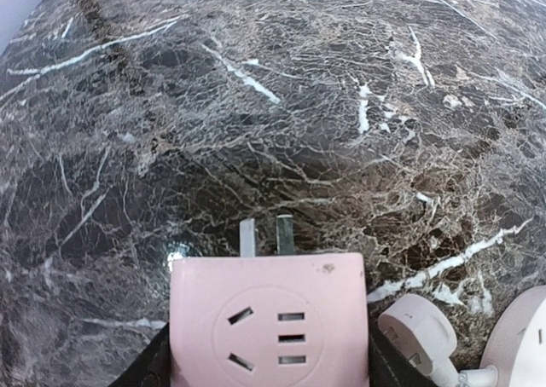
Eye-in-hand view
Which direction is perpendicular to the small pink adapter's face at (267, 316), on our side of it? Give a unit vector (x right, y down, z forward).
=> [0.01, -0.32, -0.95]
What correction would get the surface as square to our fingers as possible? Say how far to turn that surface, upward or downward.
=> Turn it 44 degrees downward
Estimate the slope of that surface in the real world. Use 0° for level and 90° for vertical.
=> 4 degrees
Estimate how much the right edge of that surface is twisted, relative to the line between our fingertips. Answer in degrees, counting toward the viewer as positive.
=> 0
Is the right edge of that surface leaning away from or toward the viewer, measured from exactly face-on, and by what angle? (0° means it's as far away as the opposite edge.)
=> 1 degree toward the viewer
